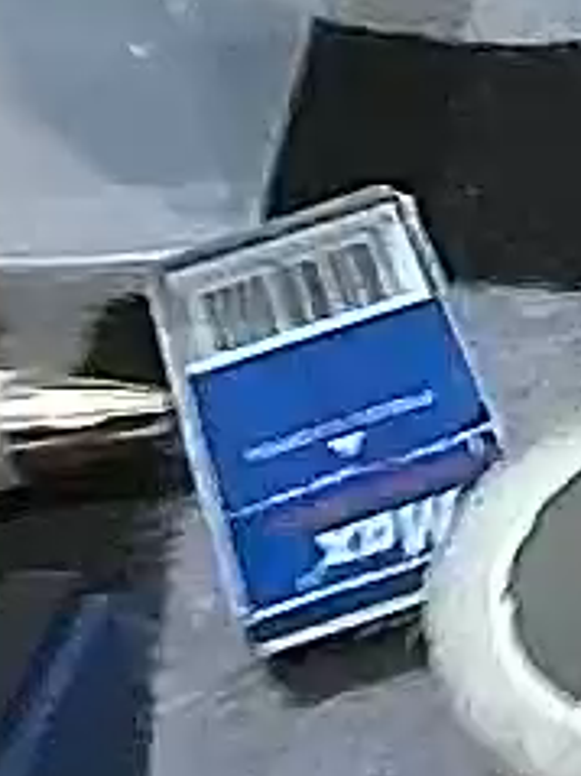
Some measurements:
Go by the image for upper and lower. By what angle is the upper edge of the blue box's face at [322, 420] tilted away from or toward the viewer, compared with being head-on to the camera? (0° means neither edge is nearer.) away from the viewer by 41°
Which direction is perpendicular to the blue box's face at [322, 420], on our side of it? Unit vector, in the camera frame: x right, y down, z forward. x=-0.25, y=-0.65, z=-0.72
